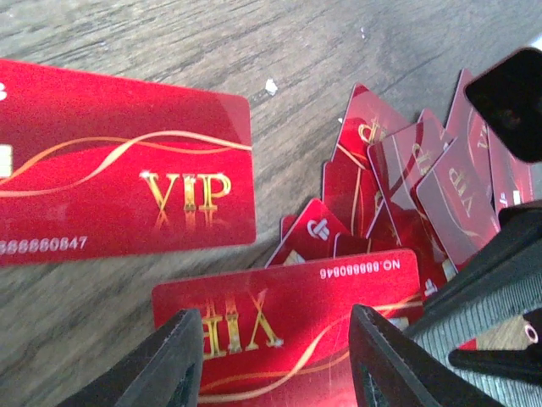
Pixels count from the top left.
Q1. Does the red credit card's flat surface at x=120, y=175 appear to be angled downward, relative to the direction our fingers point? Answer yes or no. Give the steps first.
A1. Normal (right, down, forward): (0.48, -0.10, -0.87)
Fingers: (0.01, -0.41, 0.91)
Result: No

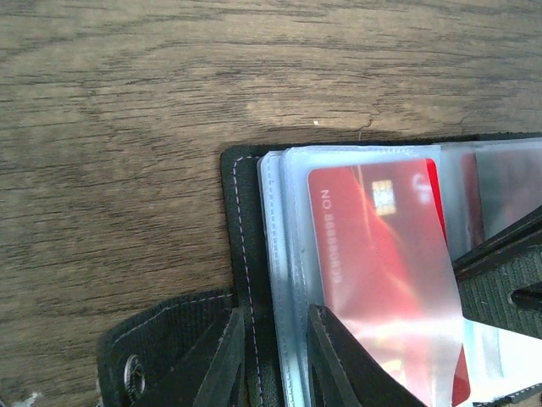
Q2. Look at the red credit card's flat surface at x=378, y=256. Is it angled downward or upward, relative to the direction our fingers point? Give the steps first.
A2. Normal (right, down, forward): (0.34, -0.12, -0.93)
Fingers: (0.01, -0.41, 0.91)
Result: Upward

